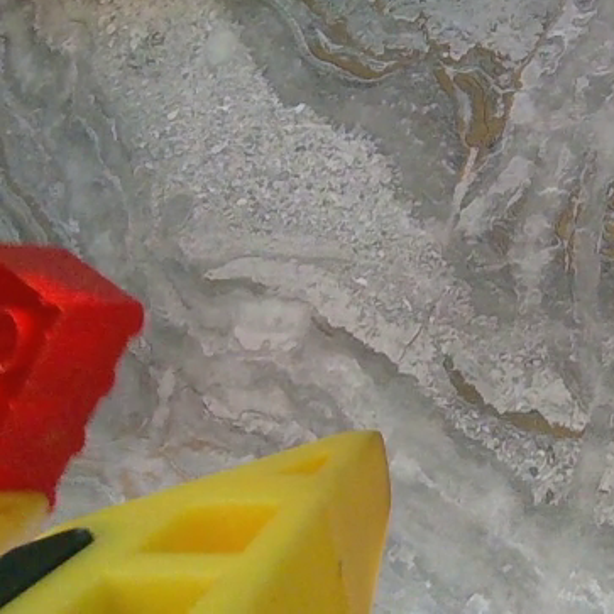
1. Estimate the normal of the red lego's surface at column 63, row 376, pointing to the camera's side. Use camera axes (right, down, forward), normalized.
x=0.73, y=0.44, z=-0.53
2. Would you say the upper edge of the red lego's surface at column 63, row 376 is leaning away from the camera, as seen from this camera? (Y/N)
N
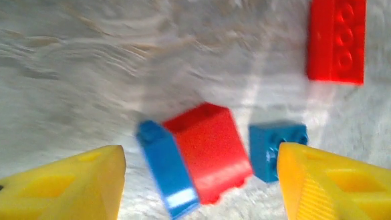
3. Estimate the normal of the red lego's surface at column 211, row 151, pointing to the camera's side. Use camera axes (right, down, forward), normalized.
x=0.34, y=0.14, z=-0.93
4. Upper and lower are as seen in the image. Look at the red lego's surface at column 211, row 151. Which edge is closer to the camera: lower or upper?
Upper.
